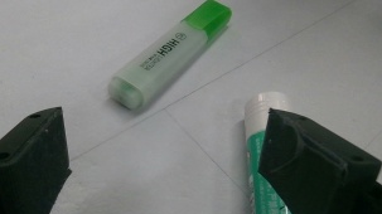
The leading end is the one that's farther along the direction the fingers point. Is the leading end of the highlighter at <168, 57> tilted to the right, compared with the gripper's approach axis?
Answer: Yes
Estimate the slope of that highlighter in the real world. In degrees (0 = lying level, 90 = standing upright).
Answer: 0 deg
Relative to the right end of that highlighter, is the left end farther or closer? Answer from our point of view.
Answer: Closer
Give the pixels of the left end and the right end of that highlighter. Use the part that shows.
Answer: <117, 104> and <226, 4>
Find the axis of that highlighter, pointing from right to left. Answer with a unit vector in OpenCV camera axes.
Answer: x=-0.50, y=0.58, z=-0.65
